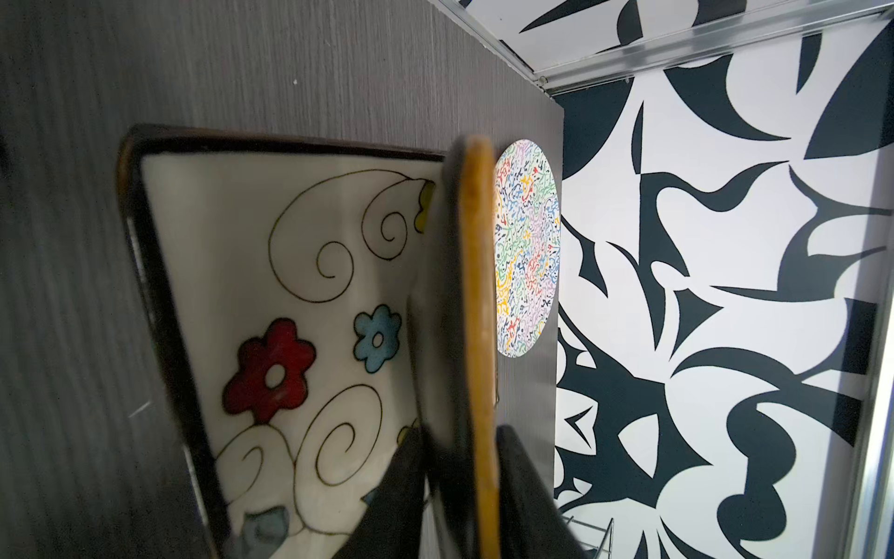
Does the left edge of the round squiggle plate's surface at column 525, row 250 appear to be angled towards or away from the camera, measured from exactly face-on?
Towards.

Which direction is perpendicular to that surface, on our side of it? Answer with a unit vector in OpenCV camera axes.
[0.80, 0.10, -0.60]

